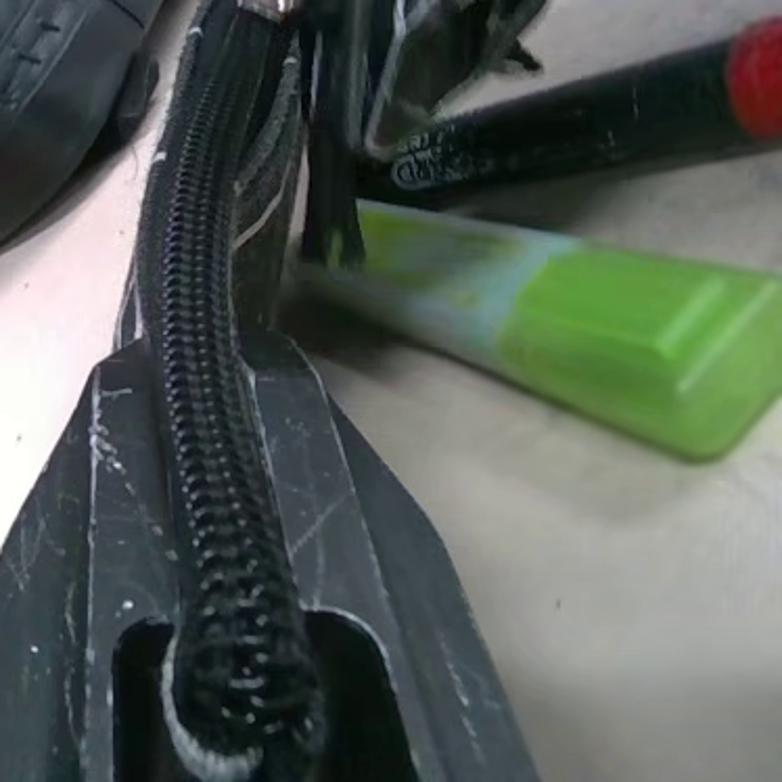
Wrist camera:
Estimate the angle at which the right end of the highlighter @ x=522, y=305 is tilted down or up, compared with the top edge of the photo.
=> 20 degrees down
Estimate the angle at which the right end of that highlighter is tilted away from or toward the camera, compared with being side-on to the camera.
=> 49 degrees toward
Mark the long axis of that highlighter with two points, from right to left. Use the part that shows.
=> x=779, y=399 and x=314, y=229
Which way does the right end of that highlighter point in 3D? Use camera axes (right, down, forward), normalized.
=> x=0.54, y=0.35, z=-0.76
